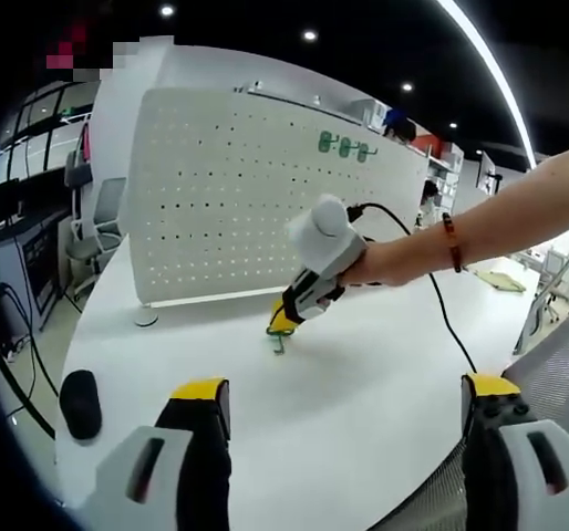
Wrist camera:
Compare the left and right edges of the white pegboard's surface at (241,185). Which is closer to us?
the left edge
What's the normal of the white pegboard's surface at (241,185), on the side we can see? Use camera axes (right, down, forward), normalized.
[0.42, 0.38, -0.83]
